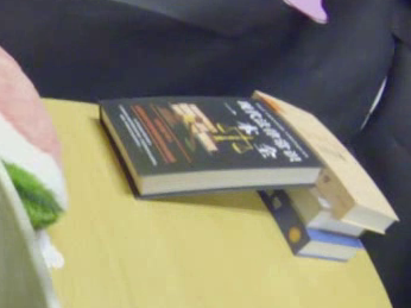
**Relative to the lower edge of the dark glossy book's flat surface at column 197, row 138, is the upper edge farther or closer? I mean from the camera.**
Farther

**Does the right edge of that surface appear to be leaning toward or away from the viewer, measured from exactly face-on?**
Away

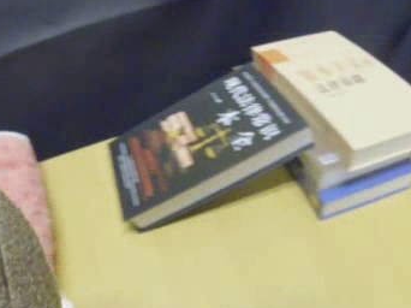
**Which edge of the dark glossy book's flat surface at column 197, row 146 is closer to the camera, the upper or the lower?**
Lower

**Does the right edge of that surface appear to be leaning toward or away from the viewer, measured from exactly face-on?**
Toward

